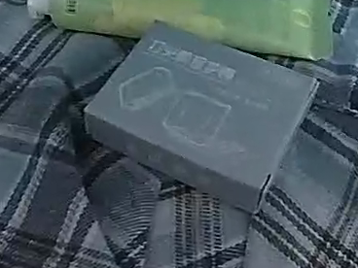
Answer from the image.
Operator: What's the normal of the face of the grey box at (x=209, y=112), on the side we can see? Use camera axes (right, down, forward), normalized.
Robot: [-0.02, -0.51, -0.86]
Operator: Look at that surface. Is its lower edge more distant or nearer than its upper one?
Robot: Nearer
